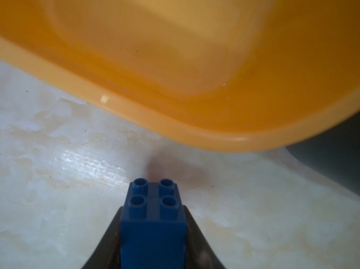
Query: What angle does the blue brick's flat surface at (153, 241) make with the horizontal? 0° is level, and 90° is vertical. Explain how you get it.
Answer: Normal (right, down, forward): [0.19, 0.24, -0.95]
Up: [0.14, 0.25, -0.96]
Result: 3°
